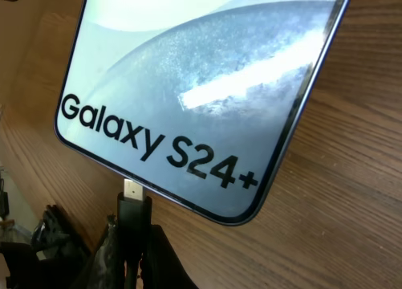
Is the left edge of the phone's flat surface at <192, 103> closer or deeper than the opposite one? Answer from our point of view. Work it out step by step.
Normal (right, down, forward): x=-0.24, y=-0.01, z=-0.97
Result: Deeper.
